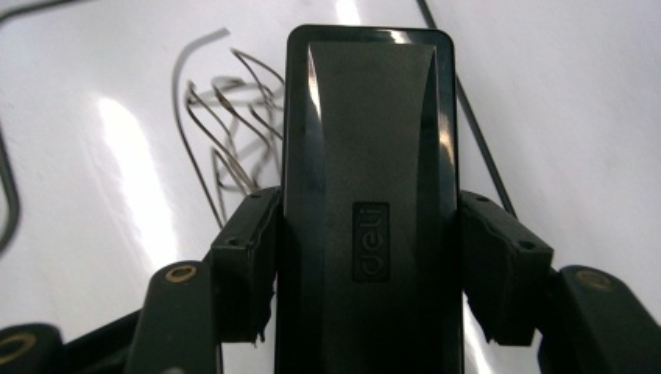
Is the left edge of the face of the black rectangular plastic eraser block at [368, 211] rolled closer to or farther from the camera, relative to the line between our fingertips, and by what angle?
0°.

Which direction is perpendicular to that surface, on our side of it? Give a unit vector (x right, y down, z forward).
[0.01, -0.12, -0.99]

